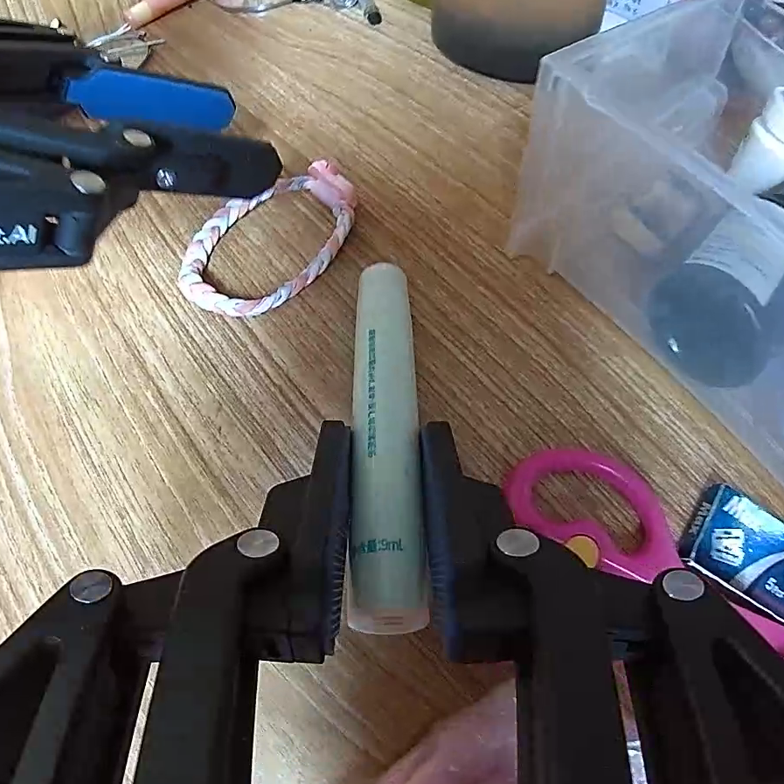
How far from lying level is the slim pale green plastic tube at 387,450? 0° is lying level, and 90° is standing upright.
16°.
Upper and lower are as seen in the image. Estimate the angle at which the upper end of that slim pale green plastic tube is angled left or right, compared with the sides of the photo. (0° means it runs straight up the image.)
0°.
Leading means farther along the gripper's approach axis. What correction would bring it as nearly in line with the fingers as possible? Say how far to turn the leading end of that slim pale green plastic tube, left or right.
Turn it left by 1°.
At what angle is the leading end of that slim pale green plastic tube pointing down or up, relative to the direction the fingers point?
Up by 27°.
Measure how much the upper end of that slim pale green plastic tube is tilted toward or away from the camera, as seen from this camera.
Away by 38°.
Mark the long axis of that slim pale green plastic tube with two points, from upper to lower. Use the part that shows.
387,262 and 386,635
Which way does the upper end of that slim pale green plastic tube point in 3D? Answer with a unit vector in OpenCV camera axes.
x=-0.01, y=-0.77, z=0.64
